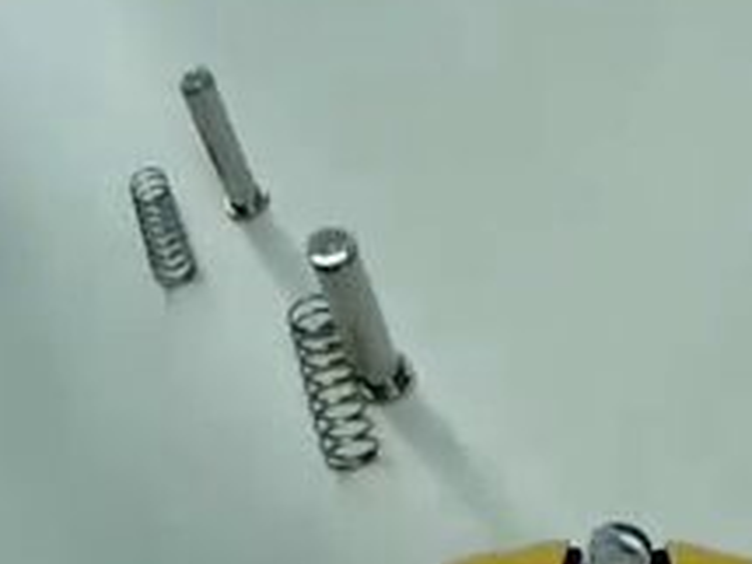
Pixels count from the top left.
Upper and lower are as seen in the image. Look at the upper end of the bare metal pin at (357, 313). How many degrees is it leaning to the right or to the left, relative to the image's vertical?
left by 23°

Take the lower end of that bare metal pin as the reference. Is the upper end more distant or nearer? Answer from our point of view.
nearer

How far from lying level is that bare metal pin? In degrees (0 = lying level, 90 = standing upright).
89°

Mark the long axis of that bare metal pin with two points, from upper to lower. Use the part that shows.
(324, 229) and (393, 397)

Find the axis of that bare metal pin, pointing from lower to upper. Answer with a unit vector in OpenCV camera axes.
[-0.22, -0.62, -0.75]

